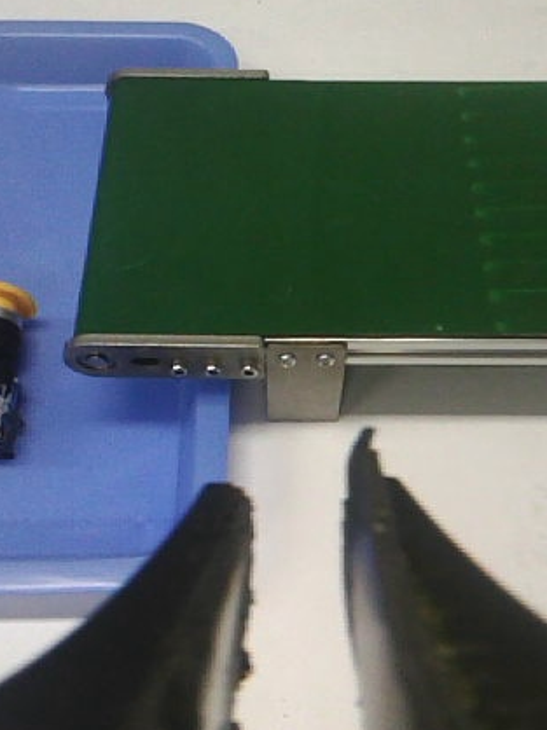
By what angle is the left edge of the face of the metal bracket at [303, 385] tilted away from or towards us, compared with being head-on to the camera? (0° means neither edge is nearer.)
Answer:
5 deg towards.
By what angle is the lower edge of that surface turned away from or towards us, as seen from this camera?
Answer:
61 deg away.
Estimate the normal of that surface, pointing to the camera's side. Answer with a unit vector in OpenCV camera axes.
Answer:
x=0.02, y=0.87, z=-0.50
